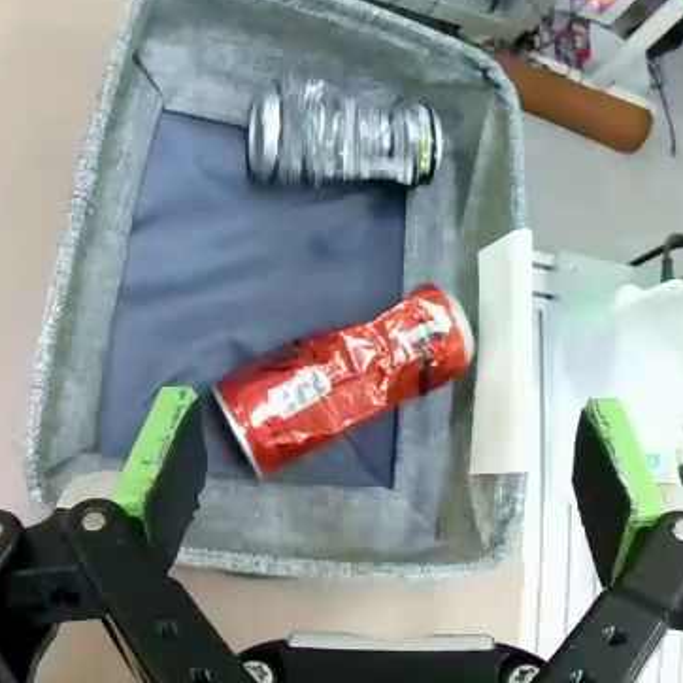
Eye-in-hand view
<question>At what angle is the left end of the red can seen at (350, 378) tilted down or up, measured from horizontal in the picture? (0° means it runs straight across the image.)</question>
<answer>Down by 25 degrees.</answer>
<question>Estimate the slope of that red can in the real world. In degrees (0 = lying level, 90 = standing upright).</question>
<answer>1 degree.</answer>
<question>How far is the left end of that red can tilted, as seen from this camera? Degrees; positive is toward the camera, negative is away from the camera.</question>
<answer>22</answer>
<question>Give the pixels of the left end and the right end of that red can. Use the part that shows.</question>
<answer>(230, 431) and (468, 322)</answer>
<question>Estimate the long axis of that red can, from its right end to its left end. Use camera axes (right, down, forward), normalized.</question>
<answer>(-0.85, 0.37, -0.37)</answer>
